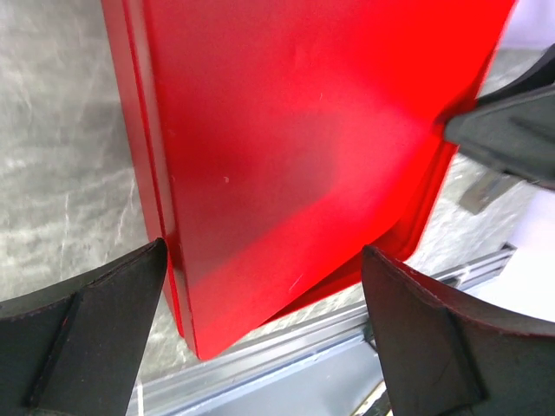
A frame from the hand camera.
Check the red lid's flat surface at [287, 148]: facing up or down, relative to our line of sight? down
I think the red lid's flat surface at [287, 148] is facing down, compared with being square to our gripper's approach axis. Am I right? no
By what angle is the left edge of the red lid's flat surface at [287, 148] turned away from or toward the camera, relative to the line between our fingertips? 37 degrees toward
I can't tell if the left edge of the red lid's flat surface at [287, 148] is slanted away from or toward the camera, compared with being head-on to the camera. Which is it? toward
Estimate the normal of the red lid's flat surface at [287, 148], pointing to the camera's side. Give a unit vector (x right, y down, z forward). [0.60, 0.52, -0.61]
